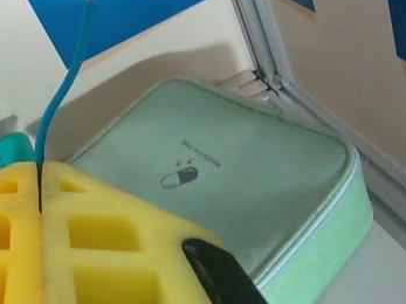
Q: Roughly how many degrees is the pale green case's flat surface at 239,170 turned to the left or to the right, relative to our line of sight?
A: 18 deg to the left
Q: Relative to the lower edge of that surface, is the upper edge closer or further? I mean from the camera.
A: further
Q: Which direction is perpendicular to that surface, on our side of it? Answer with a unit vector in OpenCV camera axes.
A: x=-0.30, y=-0.61, z=-0.73
